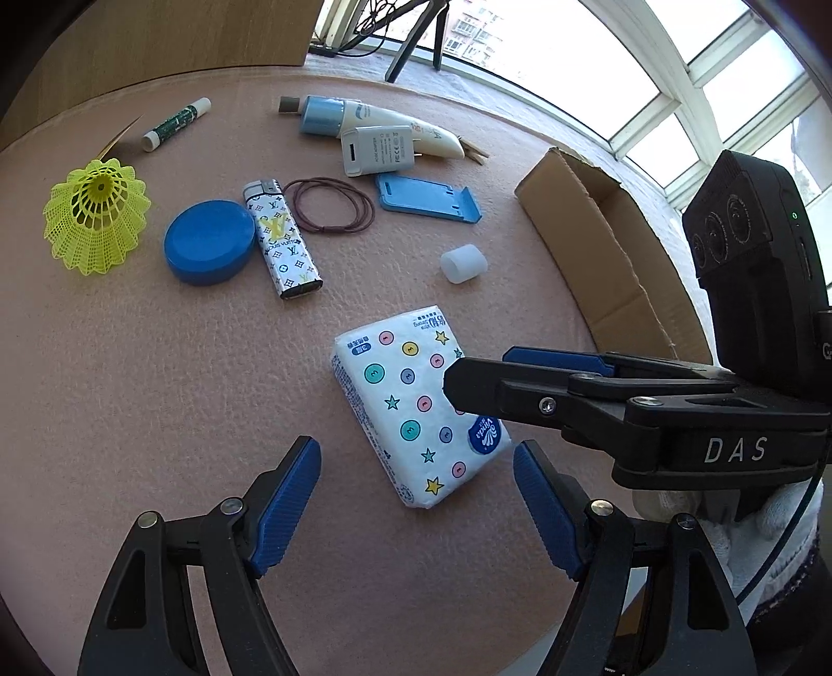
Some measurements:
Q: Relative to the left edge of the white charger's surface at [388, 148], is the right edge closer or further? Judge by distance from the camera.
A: further
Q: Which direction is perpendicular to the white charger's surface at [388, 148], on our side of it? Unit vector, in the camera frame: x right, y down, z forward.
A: [0.66, 0.35, -0.66]
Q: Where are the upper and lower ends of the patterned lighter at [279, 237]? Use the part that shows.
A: [259, 178] and [302, 296]
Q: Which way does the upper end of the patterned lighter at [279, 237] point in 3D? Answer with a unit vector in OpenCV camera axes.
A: [-0.46, -0.87, 0.20]
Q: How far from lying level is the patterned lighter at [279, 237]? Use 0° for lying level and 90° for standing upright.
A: 0°
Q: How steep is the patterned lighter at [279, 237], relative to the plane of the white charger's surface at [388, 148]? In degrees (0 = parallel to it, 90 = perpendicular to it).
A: 48°
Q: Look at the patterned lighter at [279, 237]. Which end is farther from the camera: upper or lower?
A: upper
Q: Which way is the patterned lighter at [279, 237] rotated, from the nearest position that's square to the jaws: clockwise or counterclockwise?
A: counterclockwise
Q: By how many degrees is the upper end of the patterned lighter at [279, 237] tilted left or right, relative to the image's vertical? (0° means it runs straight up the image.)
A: 20° left
